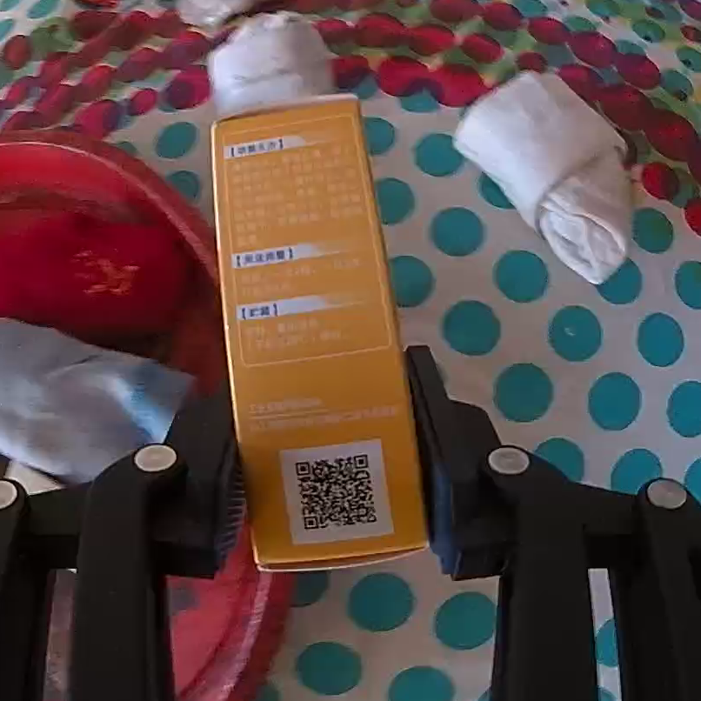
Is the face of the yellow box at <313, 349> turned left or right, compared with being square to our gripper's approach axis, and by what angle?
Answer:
5 degrees left.
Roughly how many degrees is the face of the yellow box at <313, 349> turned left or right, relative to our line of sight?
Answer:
5 degrees left.
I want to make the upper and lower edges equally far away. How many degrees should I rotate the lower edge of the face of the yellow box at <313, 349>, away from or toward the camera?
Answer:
Turn it 5 degrees away from the camera.
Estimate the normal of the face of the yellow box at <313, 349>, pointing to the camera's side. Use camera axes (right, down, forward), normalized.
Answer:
x=-0.02, y=-0.08, z=-1.00
